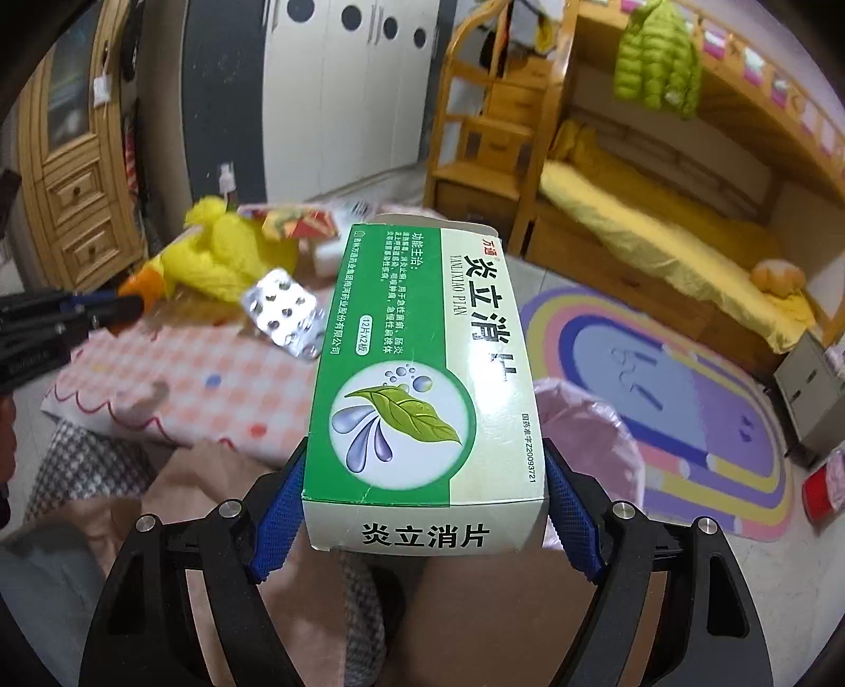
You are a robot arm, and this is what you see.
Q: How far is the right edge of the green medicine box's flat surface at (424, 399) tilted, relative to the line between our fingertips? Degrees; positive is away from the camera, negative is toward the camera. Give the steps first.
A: Normal (right, down, forward): x=0.03, y=-0.57, z=-0.82
Line between the fingertips: x=1.00, y=0.00, z=-0.01
Result: 2
